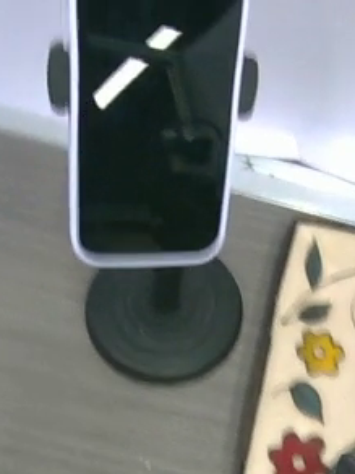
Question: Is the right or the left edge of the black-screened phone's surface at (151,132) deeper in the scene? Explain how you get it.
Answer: Normal (right, down, forward): x=0.17, y=0.38, z=-0.91
Result: Right.

